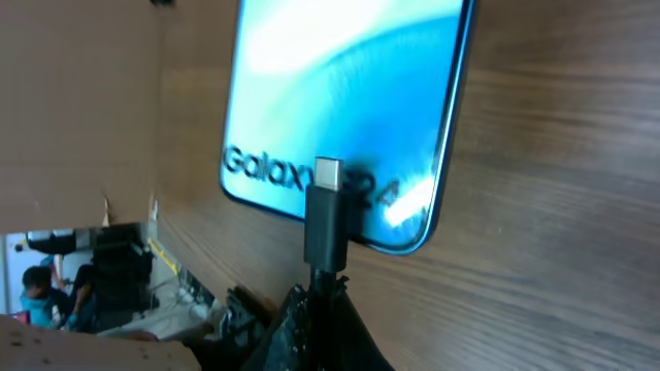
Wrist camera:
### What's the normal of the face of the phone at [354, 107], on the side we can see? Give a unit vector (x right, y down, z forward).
[-0.49, -0.01, -0.87]

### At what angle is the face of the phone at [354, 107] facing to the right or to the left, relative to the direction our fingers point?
Left by 32°

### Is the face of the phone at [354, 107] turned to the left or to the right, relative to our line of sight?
Left

